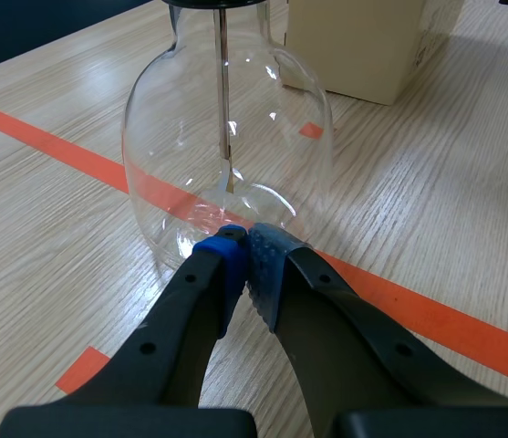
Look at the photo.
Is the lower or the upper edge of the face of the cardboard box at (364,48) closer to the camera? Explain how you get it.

Normal (right, down, forward): [-0.53, 0.61, -0.59]
Result: upper

